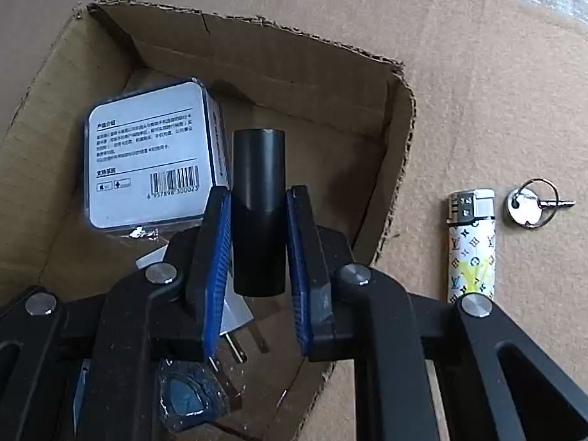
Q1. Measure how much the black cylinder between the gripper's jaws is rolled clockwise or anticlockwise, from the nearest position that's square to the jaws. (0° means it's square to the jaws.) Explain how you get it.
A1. Ends: upper (256, 128); lower (260, 296)
Axis, lower to upper (right, down, forward): x=-0.02, y=-0.99, z=-0.15
Fingers: x=-0.09, y=-0.54, z=0.84
Result: Anticlockwise by 2 deg

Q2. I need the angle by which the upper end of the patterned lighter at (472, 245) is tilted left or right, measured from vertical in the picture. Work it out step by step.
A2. Ends: upper (470, 190); lower (472, 300)
Result: Left by 1 deg

